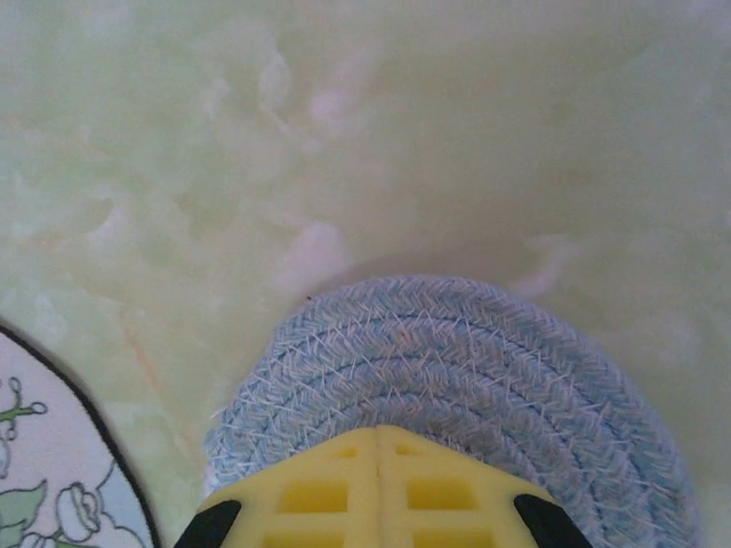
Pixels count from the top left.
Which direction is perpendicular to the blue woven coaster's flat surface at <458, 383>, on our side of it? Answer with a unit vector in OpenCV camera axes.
[-0.23, -0.02, -0.97]

